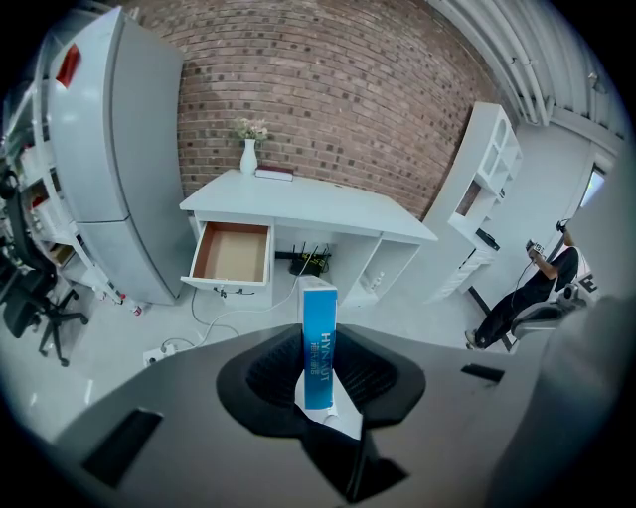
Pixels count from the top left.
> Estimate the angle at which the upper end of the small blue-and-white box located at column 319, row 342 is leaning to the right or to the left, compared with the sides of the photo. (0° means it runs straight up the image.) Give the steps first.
Ends: upper column 320, row 281; lower column 318, row 411
Result: 1° to the right.
